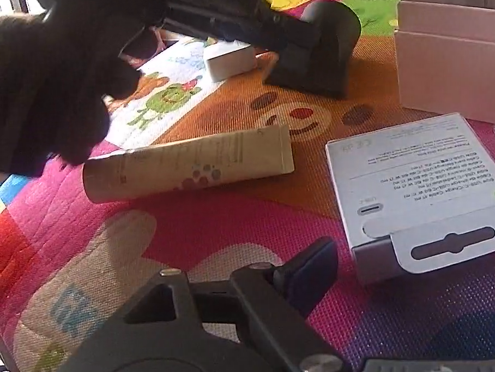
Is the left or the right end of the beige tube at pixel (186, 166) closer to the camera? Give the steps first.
Ends: right (291, 148); left (83, 184)
Axis, left to right (right, down, forward): x=0.98, y=-0.17, z=-0.12
Result: Right.
